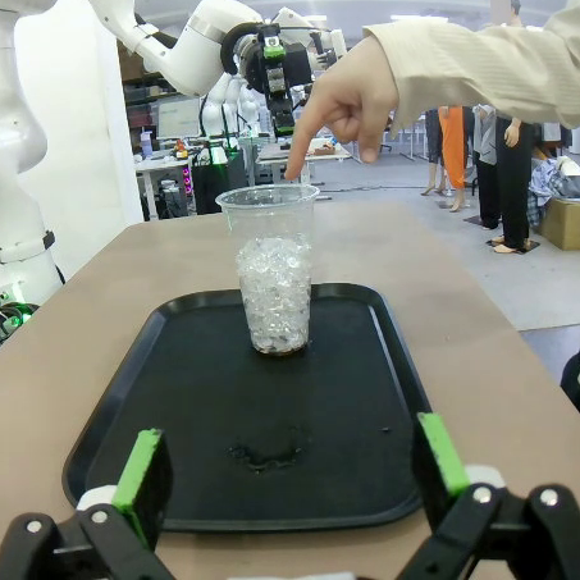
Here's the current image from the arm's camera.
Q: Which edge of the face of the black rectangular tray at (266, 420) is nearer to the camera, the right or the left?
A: the right edge
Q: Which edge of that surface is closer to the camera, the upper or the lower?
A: the lower edge
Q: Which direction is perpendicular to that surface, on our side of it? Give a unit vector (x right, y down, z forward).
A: x=-0.11, y=-0.91, z=-0.41
